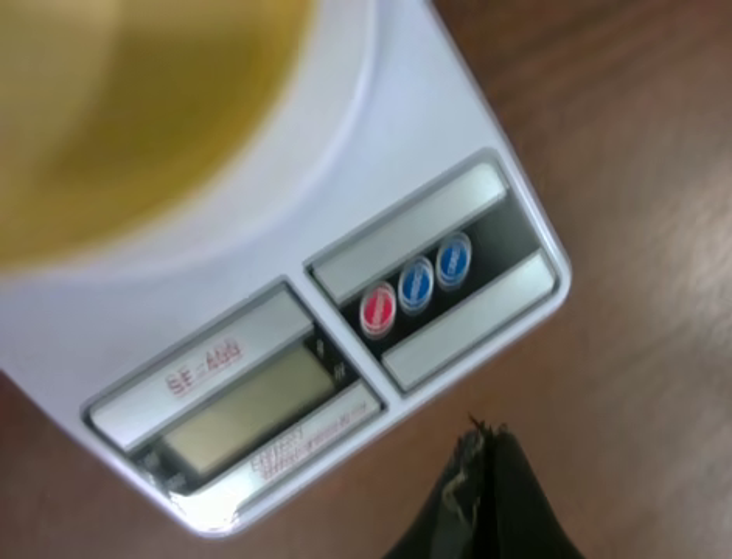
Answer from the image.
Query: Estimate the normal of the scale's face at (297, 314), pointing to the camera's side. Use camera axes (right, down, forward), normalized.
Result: (0.08, 0.25, -0.97)
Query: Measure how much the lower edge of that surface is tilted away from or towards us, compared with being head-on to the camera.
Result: Away by 18 degrees
